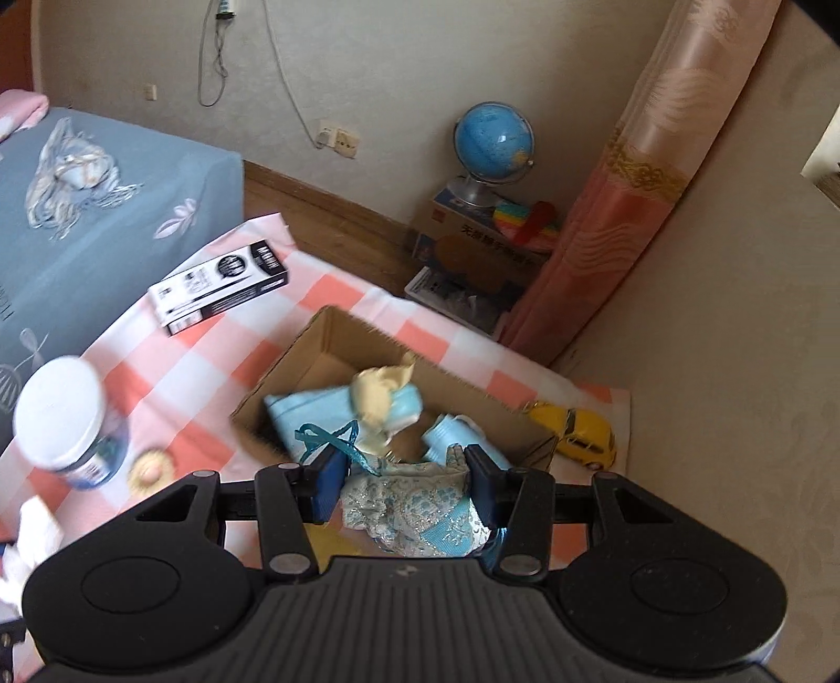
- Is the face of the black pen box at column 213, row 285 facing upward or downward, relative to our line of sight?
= Upward.
